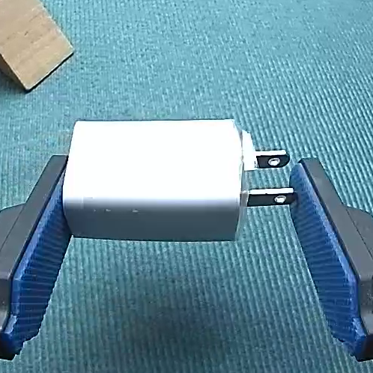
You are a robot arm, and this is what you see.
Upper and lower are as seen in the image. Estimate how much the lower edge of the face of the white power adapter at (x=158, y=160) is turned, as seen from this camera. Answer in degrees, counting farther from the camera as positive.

-31

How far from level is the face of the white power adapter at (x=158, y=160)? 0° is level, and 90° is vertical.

3 deg

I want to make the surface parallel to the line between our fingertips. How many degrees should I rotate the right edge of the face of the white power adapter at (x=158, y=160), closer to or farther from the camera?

turn it 1 deg farther from the camera

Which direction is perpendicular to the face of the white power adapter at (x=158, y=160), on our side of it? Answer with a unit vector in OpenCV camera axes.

(0.01, -0.46, -0.89)

